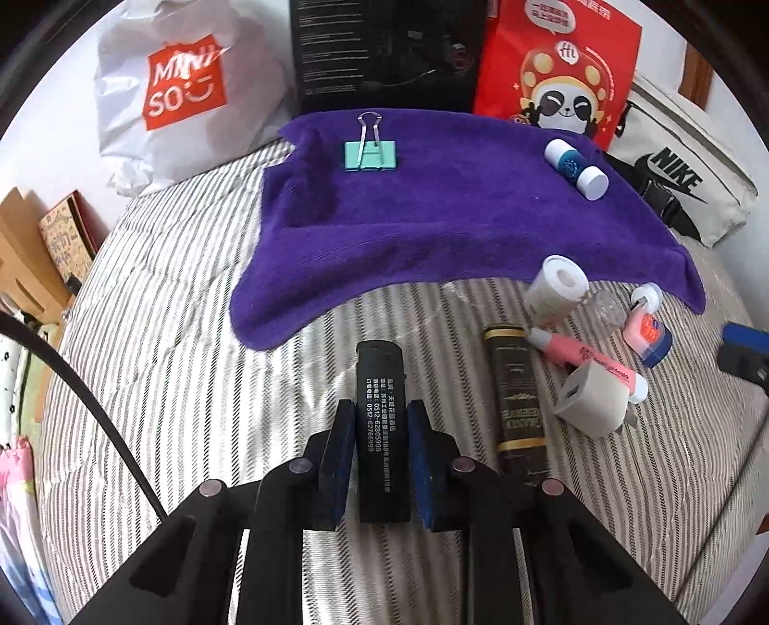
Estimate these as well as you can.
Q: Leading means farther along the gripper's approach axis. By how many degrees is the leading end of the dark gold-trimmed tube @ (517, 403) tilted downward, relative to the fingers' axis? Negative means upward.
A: -44
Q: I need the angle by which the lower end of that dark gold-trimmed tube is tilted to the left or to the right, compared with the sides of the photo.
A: 9 degrees to the right
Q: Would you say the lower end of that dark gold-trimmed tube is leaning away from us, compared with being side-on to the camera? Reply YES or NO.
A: NO
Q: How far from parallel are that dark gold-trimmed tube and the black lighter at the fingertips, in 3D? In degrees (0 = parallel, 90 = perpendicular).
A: 3 degrees
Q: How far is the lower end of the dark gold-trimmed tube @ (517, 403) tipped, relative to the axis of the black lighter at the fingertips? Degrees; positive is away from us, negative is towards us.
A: -2
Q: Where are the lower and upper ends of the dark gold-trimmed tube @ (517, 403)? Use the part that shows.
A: (526, 484) and (502, 322)
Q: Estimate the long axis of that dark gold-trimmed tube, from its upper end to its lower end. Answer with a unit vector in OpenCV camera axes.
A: (-0.01, 0.82, -0.58)
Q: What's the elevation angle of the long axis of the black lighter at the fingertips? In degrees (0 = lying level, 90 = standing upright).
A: 0 degrees
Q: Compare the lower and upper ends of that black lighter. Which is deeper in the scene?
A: the upper end
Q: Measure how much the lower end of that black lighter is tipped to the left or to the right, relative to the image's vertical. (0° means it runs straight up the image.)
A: 3 degrees to the right
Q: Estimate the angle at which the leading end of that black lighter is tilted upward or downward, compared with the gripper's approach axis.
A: 44 degrees upward
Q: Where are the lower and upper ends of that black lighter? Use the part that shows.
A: (385, 523) and (377, 339)
